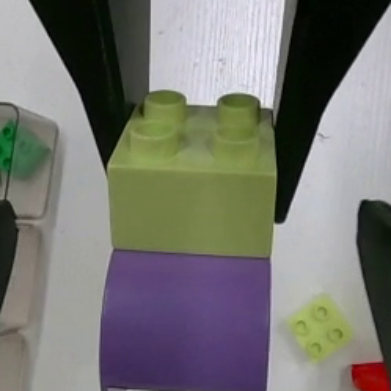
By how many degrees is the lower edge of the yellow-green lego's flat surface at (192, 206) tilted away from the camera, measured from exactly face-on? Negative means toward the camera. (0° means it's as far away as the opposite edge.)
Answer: 32
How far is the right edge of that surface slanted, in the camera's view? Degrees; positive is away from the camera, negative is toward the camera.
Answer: -5
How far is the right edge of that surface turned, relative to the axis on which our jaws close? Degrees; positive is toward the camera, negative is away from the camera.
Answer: 3
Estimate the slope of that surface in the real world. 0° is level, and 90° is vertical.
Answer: 35 degrees
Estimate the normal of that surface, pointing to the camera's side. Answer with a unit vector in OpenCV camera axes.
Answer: x=-0.07, y=0.51, z=-0.85
